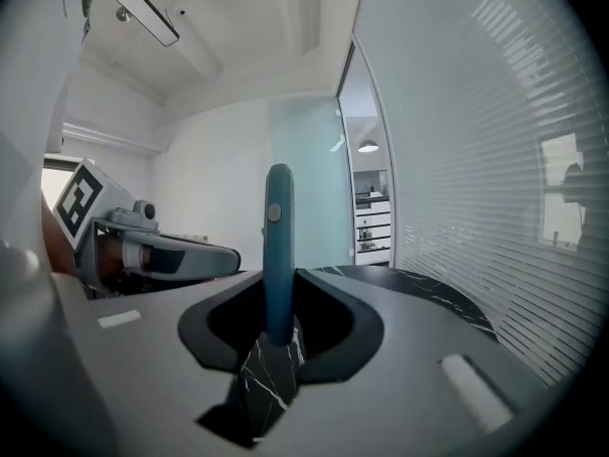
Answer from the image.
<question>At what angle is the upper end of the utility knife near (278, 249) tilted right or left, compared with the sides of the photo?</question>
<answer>0°.</answer>
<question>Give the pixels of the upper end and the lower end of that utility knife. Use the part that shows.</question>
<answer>(279, 163) and (278, 345)</answer>
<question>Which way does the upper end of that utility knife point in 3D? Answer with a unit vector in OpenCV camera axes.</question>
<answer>[-0.02, -1.00, 0.04]</answer>
